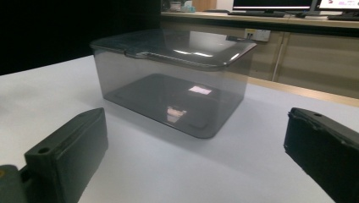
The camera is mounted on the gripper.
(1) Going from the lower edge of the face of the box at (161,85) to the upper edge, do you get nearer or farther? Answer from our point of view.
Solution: Nearer
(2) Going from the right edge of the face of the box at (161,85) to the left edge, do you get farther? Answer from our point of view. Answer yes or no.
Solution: Yes
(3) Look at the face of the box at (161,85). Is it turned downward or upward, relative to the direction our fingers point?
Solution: Down
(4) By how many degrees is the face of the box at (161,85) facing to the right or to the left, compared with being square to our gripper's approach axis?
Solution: Left by 34 deg
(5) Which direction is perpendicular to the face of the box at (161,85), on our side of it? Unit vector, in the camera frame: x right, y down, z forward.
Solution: (-0.55, 0.41, -0.73)
